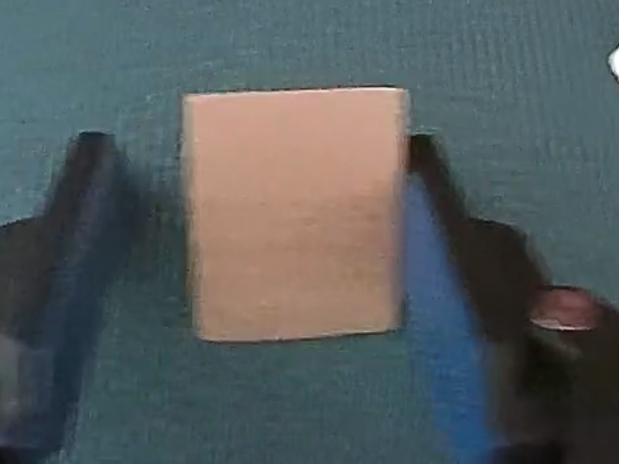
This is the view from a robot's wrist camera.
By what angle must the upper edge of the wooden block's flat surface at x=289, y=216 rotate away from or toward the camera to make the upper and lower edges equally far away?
Turn it away from the camera by 23°
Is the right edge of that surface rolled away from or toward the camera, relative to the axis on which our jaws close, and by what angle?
0°
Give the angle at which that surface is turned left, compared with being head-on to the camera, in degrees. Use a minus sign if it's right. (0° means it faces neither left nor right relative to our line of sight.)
-2
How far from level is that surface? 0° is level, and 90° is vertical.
43°
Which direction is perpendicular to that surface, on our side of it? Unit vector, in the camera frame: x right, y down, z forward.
x=0.05, y=0.41, z=-0.91
